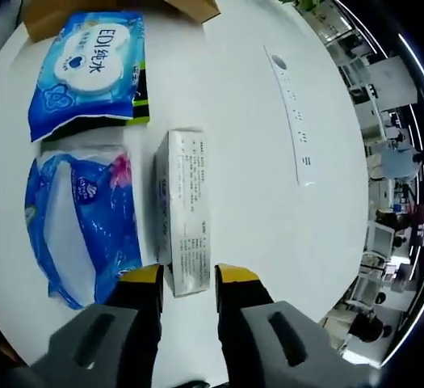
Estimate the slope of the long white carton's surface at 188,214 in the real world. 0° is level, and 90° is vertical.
1 degree
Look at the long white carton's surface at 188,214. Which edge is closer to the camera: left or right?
Left
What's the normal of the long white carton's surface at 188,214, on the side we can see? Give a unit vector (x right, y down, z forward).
(0.43, -0.02, -0.90)
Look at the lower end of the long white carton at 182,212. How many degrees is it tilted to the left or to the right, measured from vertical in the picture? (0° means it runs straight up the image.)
5 degrees right
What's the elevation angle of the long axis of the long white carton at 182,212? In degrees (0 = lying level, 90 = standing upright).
4 degrees
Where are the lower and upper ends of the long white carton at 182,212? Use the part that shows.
190,296 and 175,128
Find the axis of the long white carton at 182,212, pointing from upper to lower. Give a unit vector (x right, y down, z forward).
(0.10, 0.99, -0.04)
